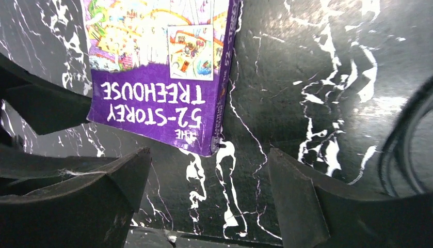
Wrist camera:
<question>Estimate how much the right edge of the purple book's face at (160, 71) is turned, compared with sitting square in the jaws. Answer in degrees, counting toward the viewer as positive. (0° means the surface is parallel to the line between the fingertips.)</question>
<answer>23</answer>
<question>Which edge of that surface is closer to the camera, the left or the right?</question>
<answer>The right edge</answer>
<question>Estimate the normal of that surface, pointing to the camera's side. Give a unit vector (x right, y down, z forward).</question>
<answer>x=-0.38, y=0.26, z=-0.89</answer>
